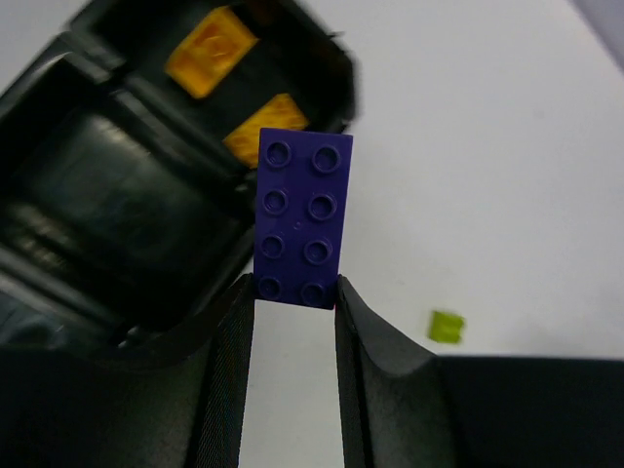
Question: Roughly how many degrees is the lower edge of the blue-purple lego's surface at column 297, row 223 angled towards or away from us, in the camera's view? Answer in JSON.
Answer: {"direction": "away", "degrees": 13}

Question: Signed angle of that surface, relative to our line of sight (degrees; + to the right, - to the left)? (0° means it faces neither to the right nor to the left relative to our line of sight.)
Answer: -5

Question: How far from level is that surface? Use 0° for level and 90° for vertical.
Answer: 30°

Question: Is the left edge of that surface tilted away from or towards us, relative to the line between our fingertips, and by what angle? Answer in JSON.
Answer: {"direction": "away", "degrees": 3}

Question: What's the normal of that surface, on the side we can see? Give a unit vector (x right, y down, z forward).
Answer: x=-0.06, y=0.25, z=-0.97

